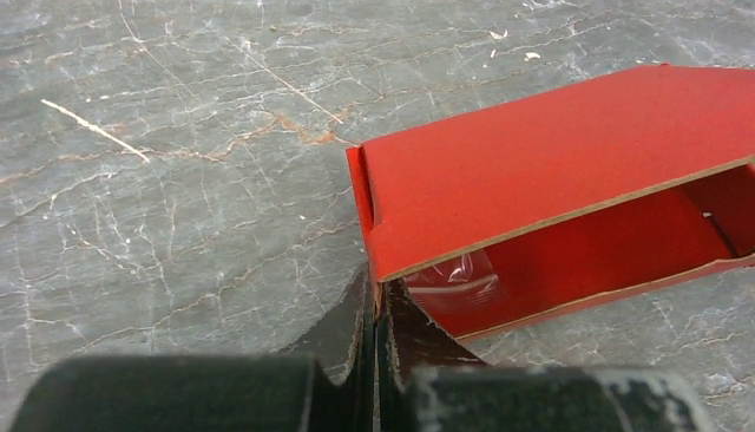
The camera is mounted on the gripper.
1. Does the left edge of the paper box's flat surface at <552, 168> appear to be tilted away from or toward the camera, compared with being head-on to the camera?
away from the camera
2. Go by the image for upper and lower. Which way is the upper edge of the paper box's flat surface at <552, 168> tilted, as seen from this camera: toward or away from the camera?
away from the camera
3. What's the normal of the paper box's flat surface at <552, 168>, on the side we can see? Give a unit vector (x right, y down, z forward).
[-0.24, -0.87, -0.42]
